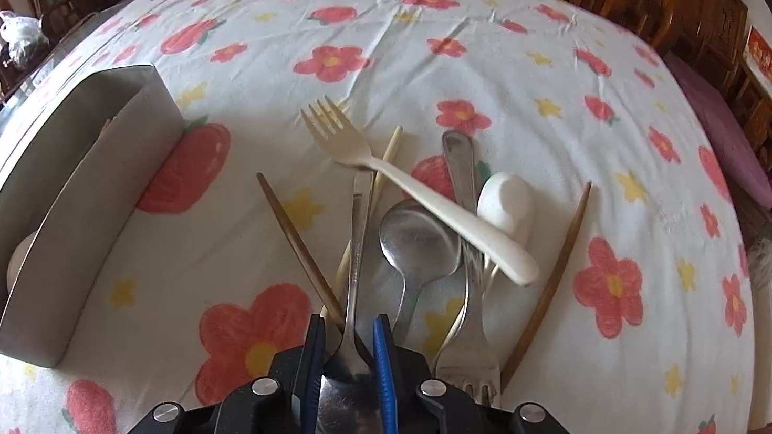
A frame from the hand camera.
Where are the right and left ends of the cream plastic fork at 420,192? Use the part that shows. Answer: 535,279 and 297,115
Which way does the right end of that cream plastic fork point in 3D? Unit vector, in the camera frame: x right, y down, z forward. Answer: [0.68, 0.53, -0.51]
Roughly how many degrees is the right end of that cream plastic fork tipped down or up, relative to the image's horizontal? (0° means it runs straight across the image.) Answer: down by 35 deg
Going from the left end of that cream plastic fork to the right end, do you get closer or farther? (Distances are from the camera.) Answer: closer
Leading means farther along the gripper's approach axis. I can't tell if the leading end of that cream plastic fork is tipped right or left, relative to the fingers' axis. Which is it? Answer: left
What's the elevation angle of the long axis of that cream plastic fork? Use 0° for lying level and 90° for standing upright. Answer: 11 deg
